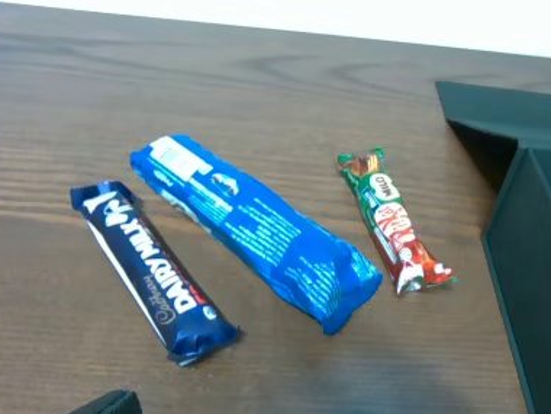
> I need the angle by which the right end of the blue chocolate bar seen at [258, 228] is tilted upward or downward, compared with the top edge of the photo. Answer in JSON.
{"direction": "down", "degrees": 38}
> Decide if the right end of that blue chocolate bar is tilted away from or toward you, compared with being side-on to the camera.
toward
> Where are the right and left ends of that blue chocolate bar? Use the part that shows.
[362, 309] and [144, 139]
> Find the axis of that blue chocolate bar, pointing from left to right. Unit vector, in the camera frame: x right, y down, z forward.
x=0.70, y=0.53, z=-0.47
